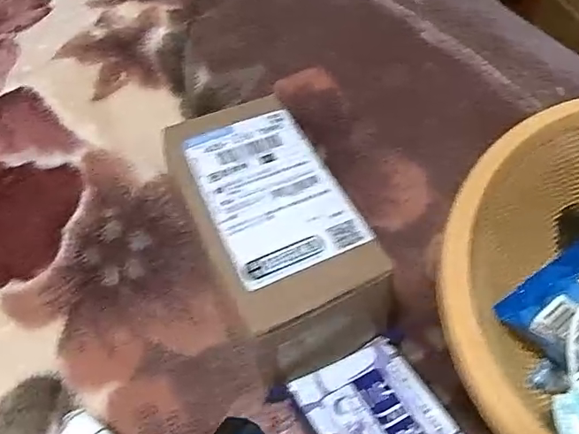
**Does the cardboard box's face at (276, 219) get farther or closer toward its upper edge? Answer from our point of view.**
farther

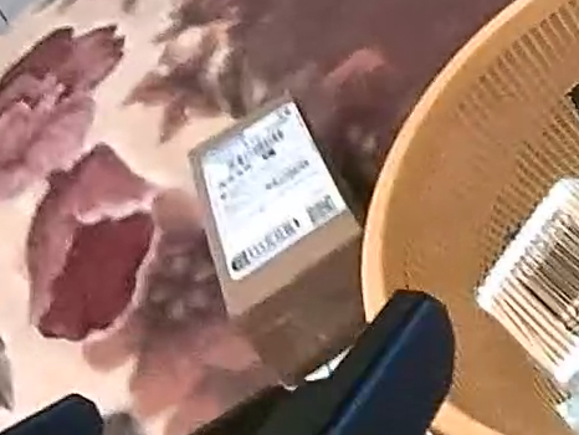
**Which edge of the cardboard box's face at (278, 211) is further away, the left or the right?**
left

